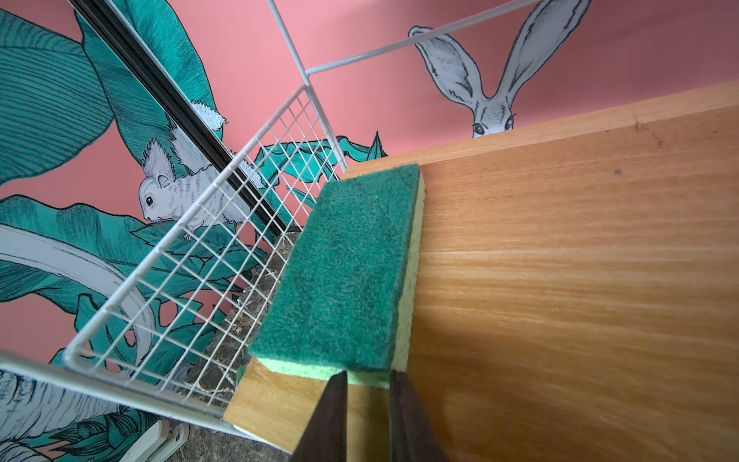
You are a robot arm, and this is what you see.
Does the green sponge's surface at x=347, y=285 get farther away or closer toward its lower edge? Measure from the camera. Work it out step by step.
Normal (right, down, forward): x=-0.35, y=-0.66, z=-0.67
Result: closer
